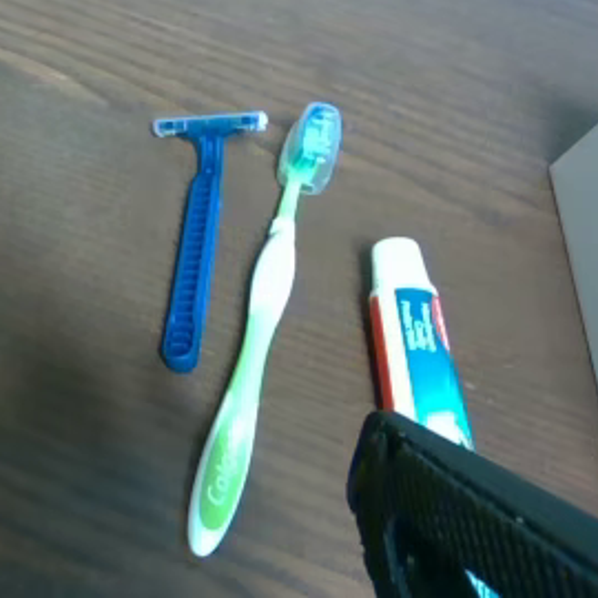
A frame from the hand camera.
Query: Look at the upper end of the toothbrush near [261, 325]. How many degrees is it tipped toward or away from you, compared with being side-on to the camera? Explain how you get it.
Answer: Ends: upper [317, 102]; lower [201, 556]
Axis, lower to upper (right, down, forward): [0.17, -0.76, 0.63]
Result: away by 40°
